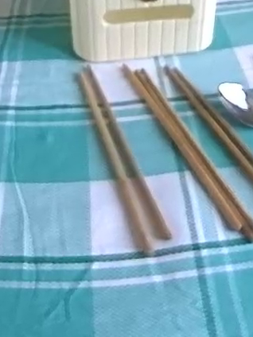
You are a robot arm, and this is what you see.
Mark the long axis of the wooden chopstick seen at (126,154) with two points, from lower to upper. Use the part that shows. (166,240) and (87,66)
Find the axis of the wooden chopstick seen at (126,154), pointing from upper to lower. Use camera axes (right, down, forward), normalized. (0.32, 0.73, -0.61)
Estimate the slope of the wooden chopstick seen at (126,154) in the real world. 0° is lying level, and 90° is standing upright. 0°
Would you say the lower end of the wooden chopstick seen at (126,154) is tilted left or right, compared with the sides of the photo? Right
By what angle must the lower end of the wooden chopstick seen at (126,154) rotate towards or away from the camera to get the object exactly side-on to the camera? Turn it 41° away from the camera
